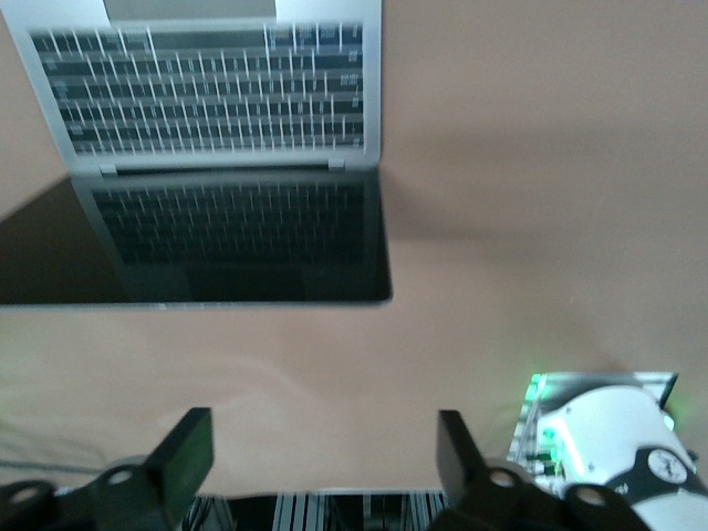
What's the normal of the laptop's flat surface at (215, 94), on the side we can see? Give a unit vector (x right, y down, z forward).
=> (0.00, 0.53, -0.85)
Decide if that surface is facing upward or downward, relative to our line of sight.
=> Down
